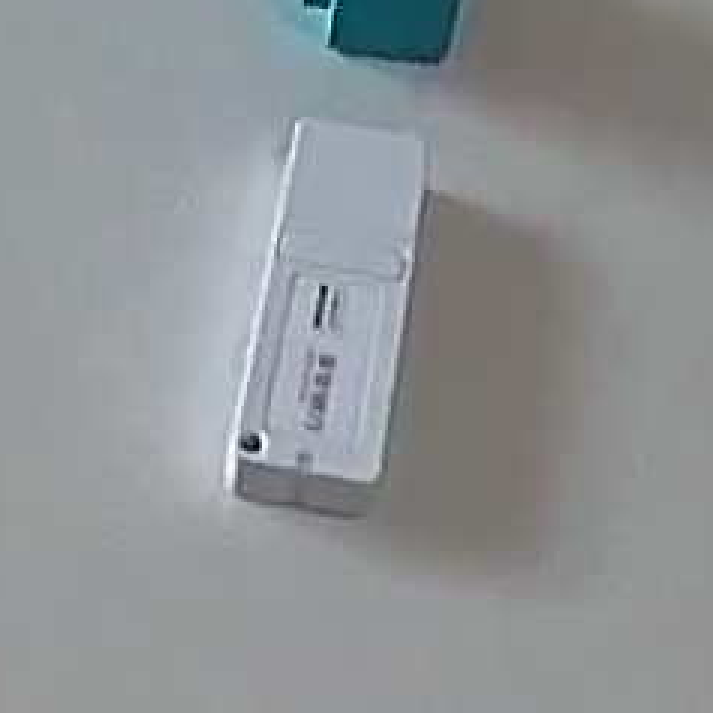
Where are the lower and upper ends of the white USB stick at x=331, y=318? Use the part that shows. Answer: x=295, y=508 and x=366, y=127
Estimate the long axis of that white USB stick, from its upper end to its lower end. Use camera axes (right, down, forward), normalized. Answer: (-0.14, 0.82, -0.55)
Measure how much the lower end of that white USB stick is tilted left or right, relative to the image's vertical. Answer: left by 11°
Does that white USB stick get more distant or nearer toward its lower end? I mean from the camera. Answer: nearer
